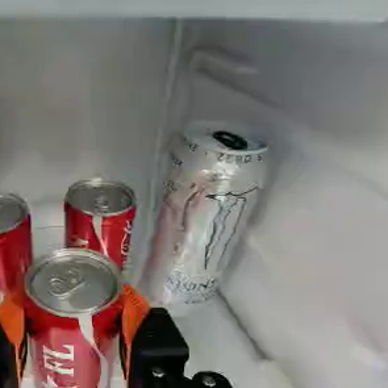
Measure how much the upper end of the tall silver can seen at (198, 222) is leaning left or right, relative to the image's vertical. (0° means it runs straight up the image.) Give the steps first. Ends: upper (227, 122); lower (171, 313)
Result: right by 16°
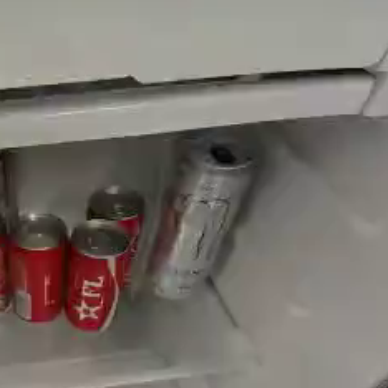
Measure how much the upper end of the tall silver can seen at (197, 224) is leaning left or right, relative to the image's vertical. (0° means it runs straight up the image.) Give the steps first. Ends: upper (232, 137); lower (166, 299)
Result: right by 22°
